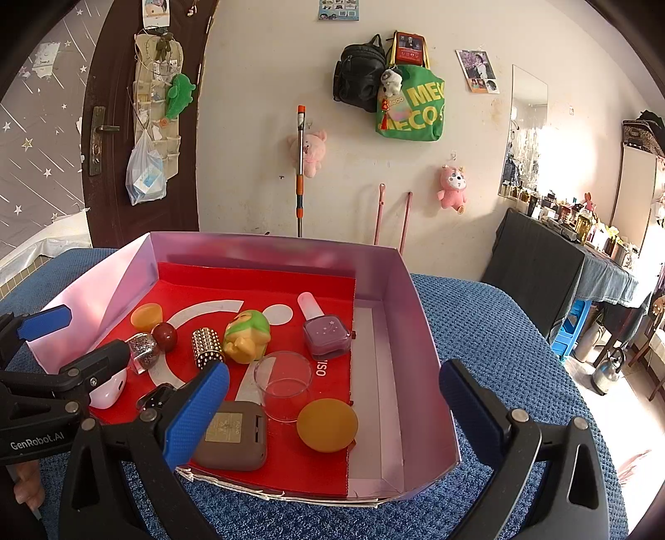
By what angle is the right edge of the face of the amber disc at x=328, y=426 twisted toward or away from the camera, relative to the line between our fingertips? away by 1°
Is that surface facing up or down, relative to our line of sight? up
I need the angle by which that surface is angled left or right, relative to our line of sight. 0°
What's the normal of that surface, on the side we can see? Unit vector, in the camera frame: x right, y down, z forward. [0.01, -0.83, -0.55]
